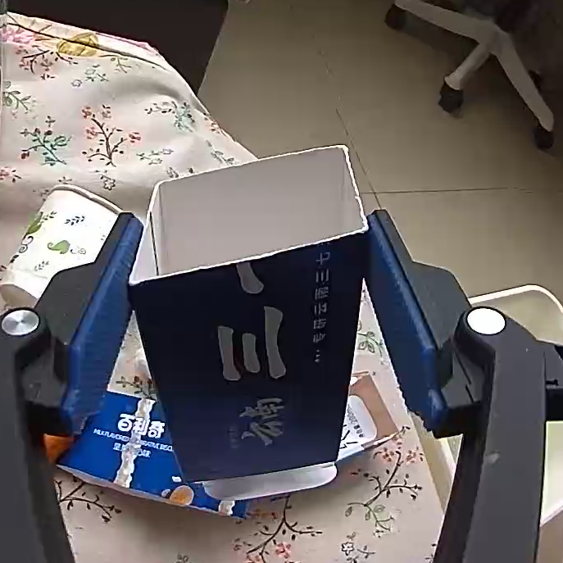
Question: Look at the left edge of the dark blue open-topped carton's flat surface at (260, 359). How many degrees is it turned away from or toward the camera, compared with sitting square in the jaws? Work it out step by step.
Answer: Normal (right, down, forward): x=0.21, y=0.65, z=-0.73
Line between the fingertips: x=1.00, y=-0.01, z=0.07
Result: 9° toward the camera

